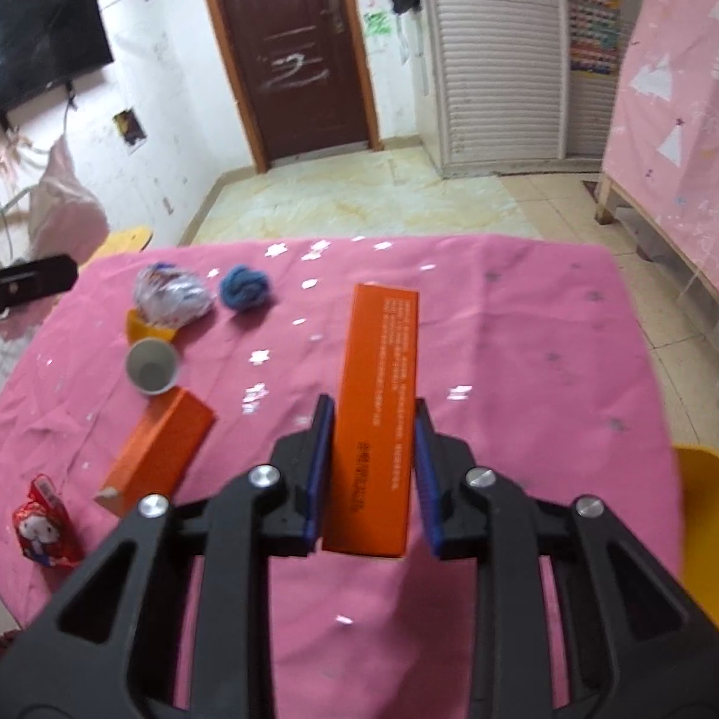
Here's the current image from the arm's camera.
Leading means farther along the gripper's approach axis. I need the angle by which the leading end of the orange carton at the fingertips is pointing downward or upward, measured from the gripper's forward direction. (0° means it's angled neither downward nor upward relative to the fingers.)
Up by 43 deg
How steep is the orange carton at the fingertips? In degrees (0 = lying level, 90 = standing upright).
9 deg
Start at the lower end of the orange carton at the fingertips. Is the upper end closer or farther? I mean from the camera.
Farther
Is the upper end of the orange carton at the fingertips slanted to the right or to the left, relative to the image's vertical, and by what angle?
Right by 4 deg
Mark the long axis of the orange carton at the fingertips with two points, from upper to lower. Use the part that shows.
(x=383, y=286) and (x=364, y=555)
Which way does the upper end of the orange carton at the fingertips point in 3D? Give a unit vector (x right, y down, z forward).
[0.09, -0.89, 0.45]
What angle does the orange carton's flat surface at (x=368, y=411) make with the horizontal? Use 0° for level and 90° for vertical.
16 deg
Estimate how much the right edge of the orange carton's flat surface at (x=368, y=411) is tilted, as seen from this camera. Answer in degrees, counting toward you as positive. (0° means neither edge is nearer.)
-5
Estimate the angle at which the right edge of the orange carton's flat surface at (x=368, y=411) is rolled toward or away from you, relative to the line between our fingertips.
Away by 4 deg
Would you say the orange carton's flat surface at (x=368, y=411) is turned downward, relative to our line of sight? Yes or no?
No
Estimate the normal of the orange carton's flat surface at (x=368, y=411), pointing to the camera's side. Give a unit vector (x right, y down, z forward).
[0.06, -0.44, -0.90]
